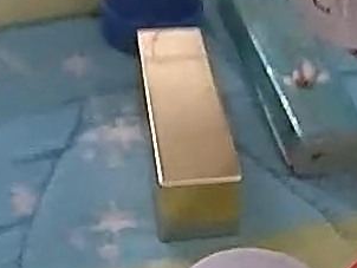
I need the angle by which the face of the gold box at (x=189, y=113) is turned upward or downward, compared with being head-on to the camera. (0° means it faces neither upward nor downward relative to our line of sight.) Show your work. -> Normal (right, down, forward): x=0.03, y=-0.75, z=-0.66
Result: 50 degrees up
